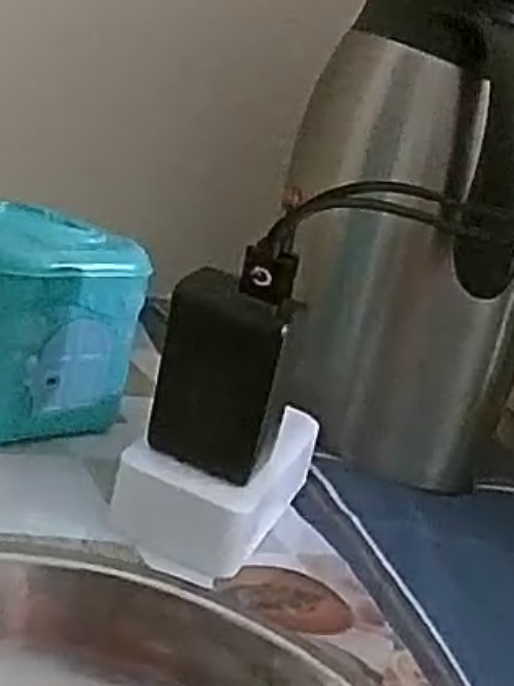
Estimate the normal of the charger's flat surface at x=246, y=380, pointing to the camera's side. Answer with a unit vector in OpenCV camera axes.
x=-0.24, y=0.28, z=-0.93
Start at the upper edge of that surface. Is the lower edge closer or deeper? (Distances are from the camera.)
deeper
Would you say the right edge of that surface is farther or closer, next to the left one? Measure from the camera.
closer
